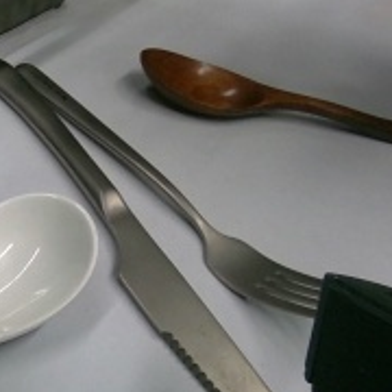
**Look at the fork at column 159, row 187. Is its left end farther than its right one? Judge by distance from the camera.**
yes

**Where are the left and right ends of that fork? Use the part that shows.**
column 21, row 61 and column 305, row 323

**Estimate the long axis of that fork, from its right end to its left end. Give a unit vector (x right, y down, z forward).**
x=-0.69, y=-0.64, z=0.34

